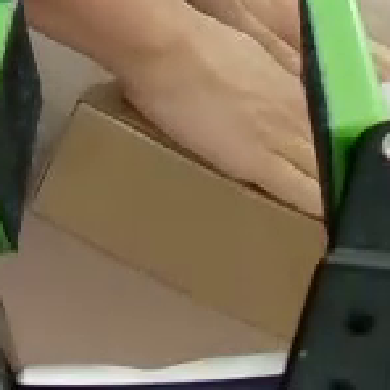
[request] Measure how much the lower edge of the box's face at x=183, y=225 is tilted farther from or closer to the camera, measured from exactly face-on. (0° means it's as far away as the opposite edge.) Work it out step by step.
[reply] Normal (right, down, forward): (-0.23, 0.55, -0.80)
Result: farther from the camera by 36 deg
